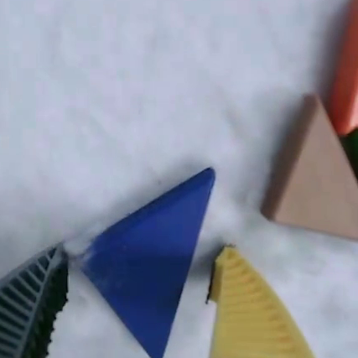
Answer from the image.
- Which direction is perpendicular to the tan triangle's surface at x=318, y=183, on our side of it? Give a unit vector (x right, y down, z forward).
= x=0.19, y=0.36, z=-0.91
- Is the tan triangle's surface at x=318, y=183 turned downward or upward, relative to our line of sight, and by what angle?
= down by 25 deg
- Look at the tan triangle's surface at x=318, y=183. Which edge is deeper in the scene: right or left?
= right
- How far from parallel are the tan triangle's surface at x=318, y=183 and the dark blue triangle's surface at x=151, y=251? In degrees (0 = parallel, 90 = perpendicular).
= 10 deg
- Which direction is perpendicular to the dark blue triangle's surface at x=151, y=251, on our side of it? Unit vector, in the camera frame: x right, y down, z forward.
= x=0.09, y=0.24, z=-0.97
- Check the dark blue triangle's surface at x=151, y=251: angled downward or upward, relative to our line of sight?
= down
